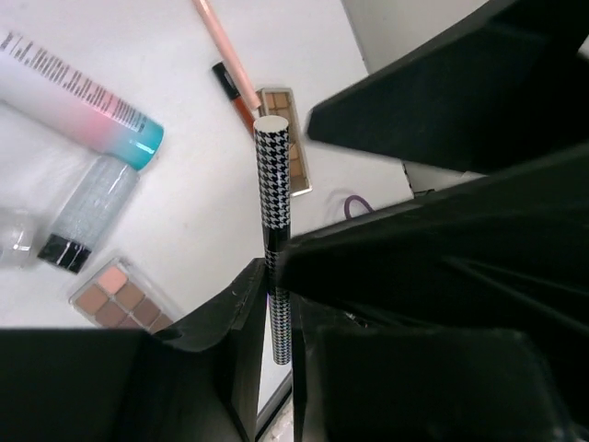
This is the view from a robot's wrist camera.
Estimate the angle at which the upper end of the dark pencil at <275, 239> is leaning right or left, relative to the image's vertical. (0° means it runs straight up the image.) left by 2°
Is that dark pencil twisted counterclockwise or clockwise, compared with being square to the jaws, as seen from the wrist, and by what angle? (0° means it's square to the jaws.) 0°
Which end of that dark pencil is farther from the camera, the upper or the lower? lower
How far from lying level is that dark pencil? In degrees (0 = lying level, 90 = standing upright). 30°
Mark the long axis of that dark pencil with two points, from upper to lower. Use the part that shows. <271, 116> and <279, 364>
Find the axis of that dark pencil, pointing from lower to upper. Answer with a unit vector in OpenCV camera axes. [0.01, -0.76, -0.65]
